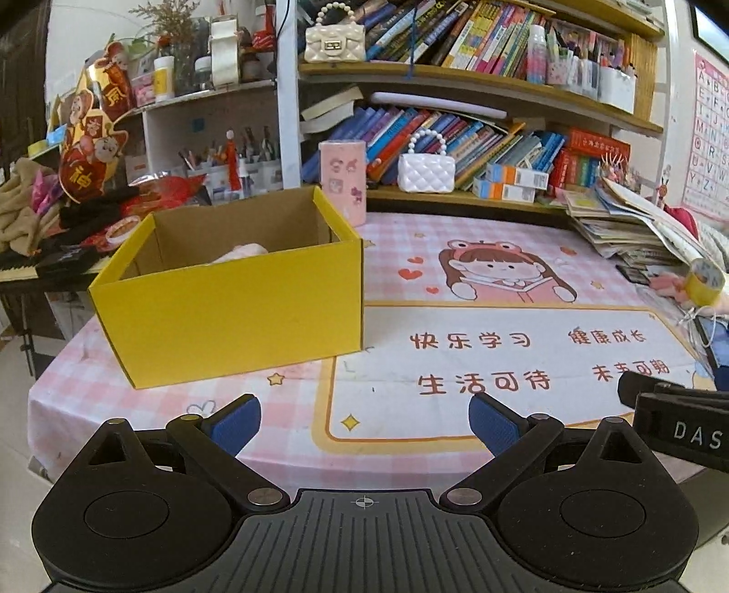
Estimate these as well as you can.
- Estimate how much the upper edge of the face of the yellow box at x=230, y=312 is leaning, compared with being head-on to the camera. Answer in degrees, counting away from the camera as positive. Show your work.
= Normal (right, down, forward): (0.30, 0.51, -0.80)
Result: -33
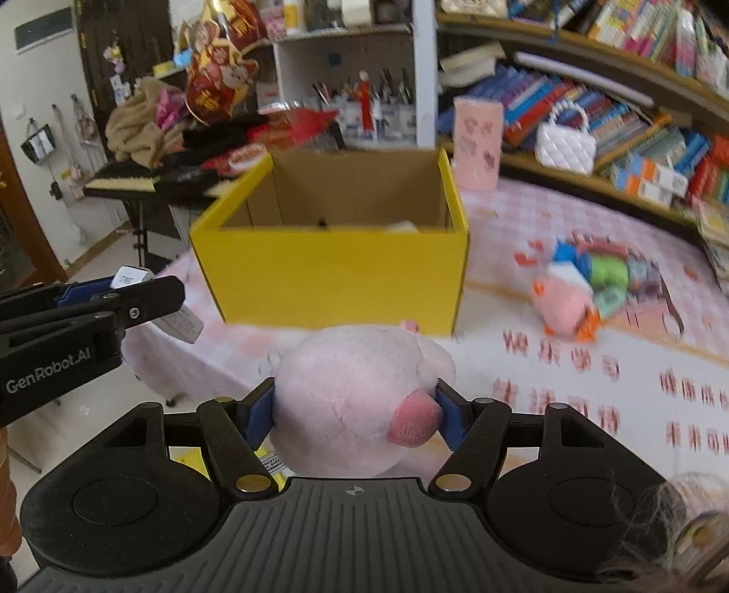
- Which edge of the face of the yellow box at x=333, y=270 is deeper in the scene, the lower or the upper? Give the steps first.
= Normal (right, down, forward): (-0.11, 0.68, -0.73)
Result: lower
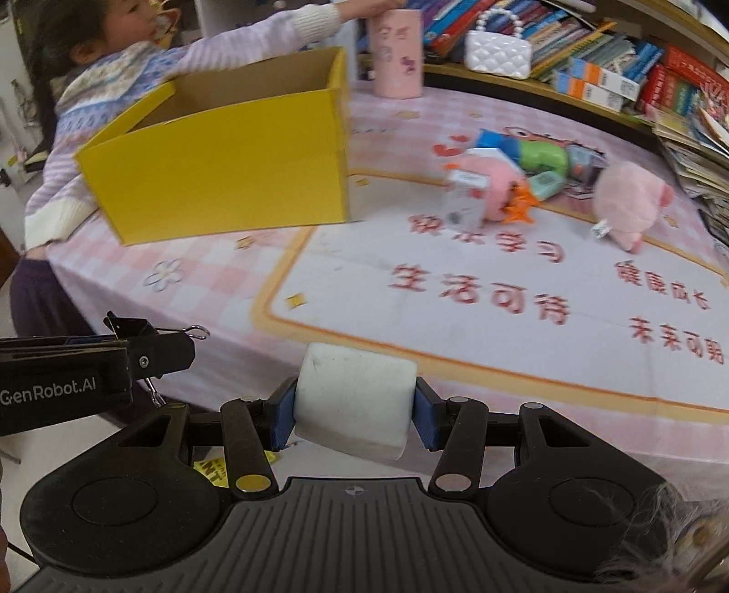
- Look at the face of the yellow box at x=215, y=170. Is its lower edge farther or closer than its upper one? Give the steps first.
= Normal (right, down, forward): (0.01, 0.79, -0.62)
Result: farther
